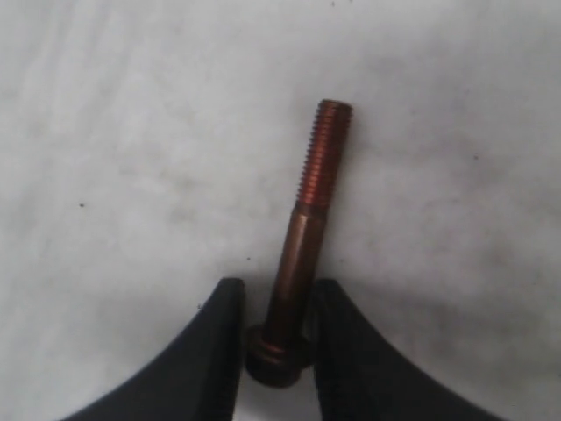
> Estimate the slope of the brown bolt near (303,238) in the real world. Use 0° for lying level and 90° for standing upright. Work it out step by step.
Ends: upper (337,101); lower (268,385)
Axis, lower to upper (right, down, forward): (0.23, -0.97, -0.12)
Up: (-0.10, 0.21, -0.97)
Result: 6 deg
